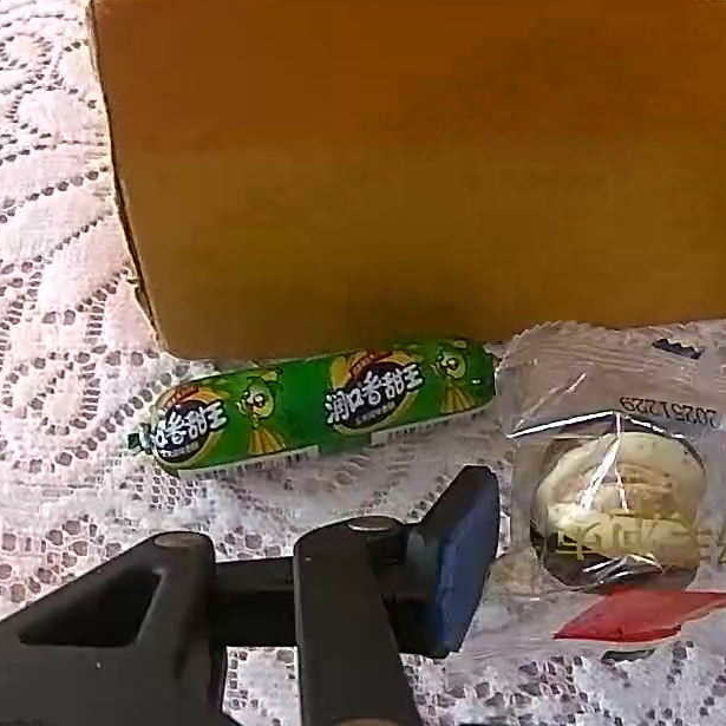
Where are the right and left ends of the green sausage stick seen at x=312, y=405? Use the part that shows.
x=498, y=369 and x=128, y=440
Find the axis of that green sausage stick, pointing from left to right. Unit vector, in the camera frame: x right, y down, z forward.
[0.97, -0.18, 0.15]
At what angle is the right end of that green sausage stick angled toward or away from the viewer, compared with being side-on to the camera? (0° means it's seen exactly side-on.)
Away by 5°.
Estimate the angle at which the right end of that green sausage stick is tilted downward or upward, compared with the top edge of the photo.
Up by 11°.
